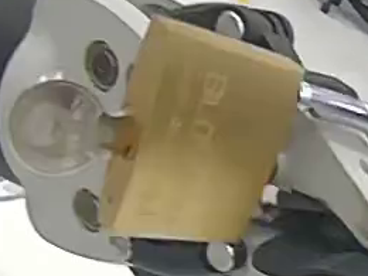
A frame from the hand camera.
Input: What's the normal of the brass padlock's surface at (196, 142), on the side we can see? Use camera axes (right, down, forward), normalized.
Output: x=0.11, y=0.12, z=-0.99
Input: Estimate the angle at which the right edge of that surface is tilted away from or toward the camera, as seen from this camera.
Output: Away from the camera by 7°
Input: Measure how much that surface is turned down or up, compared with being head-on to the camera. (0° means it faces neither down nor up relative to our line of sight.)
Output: Down by 7°
